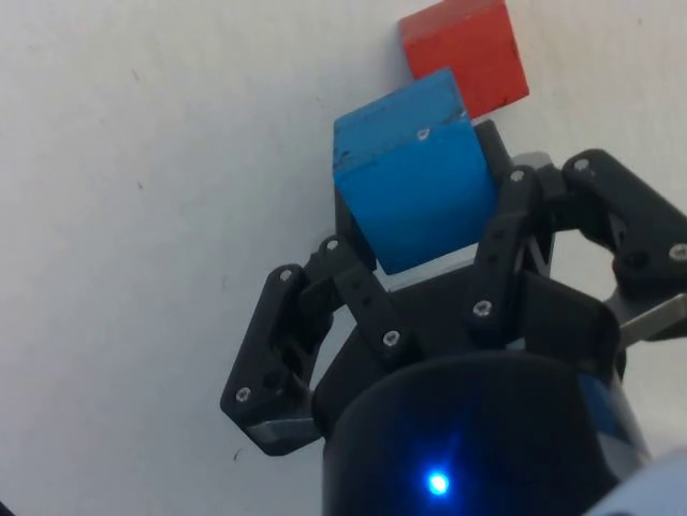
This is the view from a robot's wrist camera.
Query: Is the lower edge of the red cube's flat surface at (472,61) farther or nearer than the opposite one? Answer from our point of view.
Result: Farther.
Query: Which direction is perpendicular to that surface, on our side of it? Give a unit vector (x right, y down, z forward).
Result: (-0.03, 0.56, -0.83)
